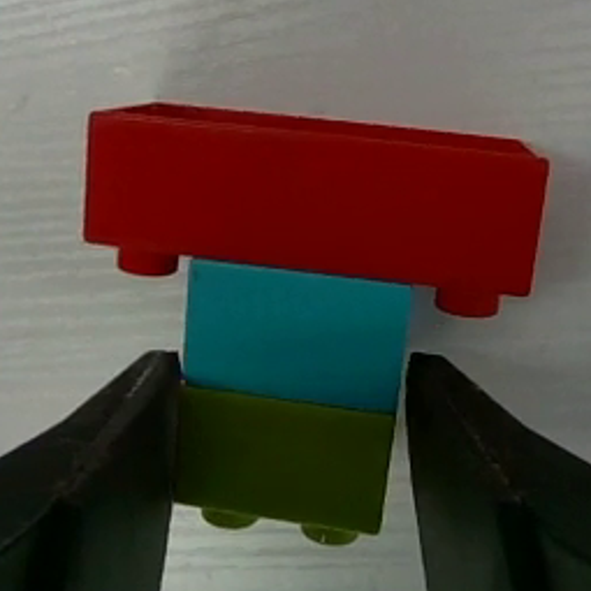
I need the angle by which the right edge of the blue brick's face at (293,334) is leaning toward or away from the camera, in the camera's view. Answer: 6 deg toward
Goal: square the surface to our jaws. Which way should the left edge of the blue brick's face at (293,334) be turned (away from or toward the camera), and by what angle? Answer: Turn it 5 deg toward the camera
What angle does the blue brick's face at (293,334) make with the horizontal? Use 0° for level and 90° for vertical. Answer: 2 deg
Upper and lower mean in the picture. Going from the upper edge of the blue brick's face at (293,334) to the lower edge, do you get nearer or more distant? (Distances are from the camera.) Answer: More distant
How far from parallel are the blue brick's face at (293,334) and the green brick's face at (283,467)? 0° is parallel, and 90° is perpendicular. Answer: 1 deg
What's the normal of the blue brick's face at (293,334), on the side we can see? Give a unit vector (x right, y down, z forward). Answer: (-0.10, 0.25, -0.96)
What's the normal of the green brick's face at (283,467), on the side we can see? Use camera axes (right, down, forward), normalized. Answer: (-0.08, 0.25, -0.96)
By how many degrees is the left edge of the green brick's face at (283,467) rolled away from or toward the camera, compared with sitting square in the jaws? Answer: 4 deg away
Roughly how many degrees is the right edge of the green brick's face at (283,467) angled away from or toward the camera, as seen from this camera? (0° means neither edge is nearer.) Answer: 6 deg toward
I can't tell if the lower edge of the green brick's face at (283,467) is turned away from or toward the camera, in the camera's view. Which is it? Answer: Away
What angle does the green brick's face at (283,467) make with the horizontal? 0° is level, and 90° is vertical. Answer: 3 deg
